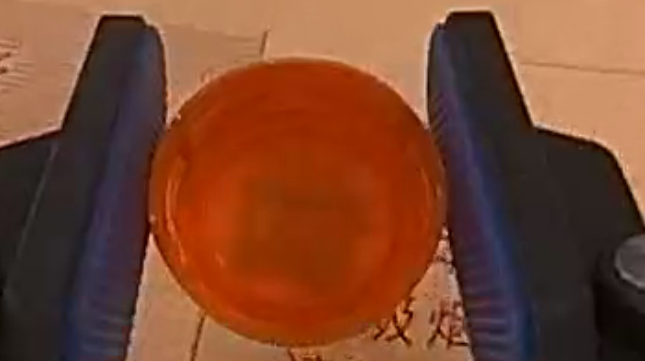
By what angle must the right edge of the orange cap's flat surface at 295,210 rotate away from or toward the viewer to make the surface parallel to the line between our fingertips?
Turn it 3 degrees away from the viewer
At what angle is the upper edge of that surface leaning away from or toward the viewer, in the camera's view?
7 degrees toward
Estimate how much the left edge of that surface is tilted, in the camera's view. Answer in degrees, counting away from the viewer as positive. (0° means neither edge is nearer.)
4
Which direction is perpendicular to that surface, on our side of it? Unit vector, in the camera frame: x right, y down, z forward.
[-0.04, 0.10, -0.99]
